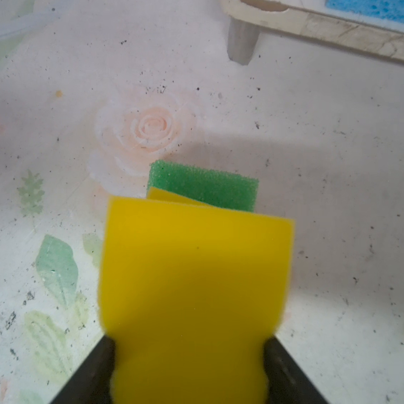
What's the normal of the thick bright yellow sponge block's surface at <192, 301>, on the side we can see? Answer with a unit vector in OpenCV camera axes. (0.03, -0.11, -0.99)
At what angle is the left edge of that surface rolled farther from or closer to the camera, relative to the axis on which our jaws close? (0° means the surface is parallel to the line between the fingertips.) 2° farther from the camera
